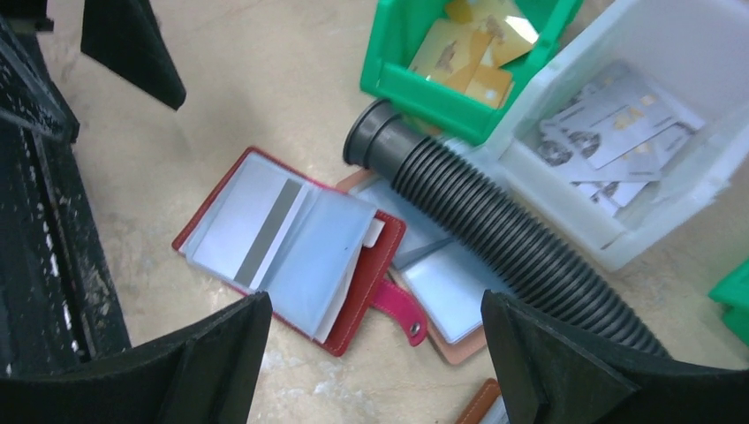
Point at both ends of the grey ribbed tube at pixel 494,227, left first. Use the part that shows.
359,117 and 659,362
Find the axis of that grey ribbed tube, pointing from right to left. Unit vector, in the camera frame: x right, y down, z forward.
x=-0.72, y=-0.64, z=0.28
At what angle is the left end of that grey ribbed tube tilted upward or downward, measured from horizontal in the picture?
39° up
